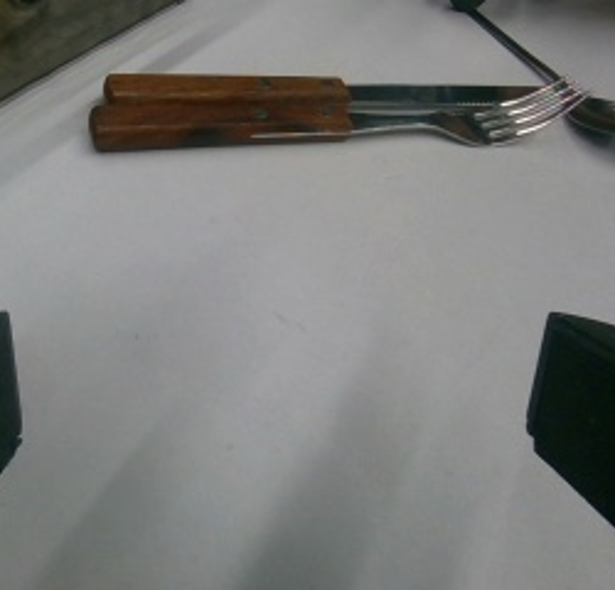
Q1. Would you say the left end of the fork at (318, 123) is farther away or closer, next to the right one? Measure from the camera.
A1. Closer.

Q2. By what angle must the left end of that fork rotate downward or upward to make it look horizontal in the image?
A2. 0 degrees.

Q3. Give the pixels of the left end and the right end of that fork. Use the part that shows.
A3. (89, 125) and (581, 122)

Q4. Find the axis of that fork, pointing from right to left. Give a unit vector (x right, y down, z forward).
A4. (-0.91, 0.09, -0.41)

